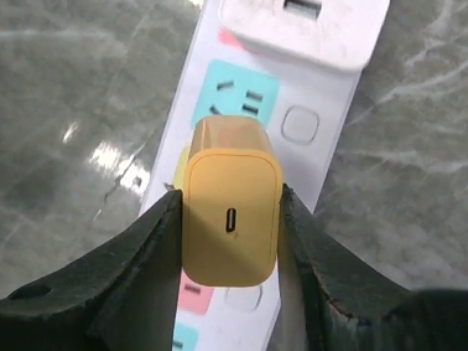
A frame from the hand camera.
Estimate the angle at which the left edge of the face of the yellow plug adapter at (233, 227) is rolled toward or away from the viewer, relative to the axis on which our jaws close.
1 degree toward the viewer.

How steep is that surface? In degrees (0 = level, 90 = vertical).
7 degrees.

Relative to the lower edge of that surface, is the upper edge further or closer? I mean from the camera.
Closer.

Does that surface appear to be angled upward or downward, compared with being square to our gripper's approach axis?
Upward.

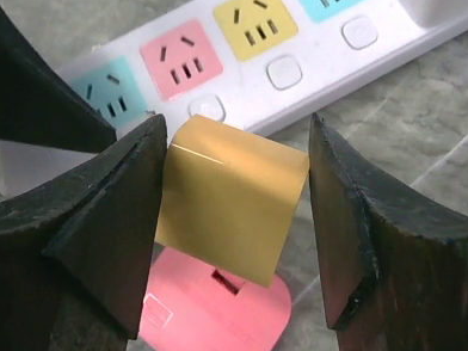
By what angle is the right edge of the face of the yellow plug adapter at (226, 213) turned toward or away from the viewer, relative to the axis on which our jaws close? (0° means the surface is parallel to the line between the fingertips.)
14 degrees toward the viewer.

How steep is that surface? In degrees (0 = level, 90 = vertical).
36 degrees.

